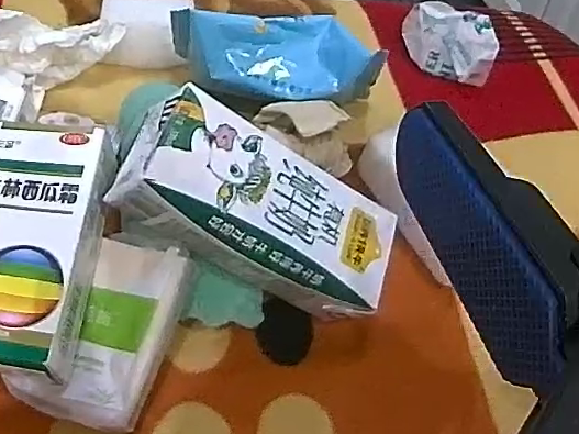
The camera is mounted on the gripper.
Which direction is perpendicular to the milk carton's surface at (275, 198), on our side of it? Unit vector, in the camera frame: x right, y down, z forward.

(0.61, -0.23, -0.76)

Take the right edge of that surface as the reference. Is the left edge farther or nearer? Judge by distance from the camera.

Nearer

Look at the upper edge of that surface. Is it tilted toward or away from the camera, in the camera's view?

Away from the camera

